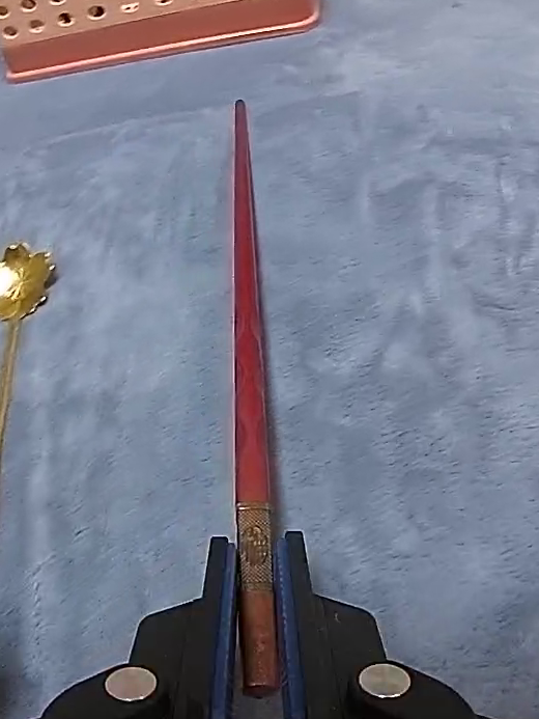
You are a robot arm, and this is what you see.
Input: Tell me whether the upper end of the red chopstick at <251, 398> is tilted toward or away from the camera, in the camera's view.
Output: away
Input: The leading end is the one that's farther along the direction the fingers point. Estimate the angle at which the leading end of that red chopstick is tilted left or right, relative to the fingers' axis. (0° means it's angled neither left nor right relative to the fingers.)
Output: 3 degrees left
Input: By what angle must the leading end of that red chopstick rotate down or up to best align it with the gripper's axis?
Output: turn it 34 degrees down
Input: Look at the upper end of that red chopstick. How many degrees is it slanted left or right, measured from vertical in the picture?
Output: 2 degrees left
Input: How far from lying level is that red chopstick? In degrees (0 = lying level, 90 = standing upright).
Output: 7 degrees
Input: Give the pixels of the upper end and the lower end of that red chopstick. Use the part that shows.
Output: <240, 101> and <263, 696>
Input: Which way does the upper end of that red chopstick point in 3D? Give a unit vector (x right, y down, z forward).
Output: (-0.05, -0.71, 0.70)
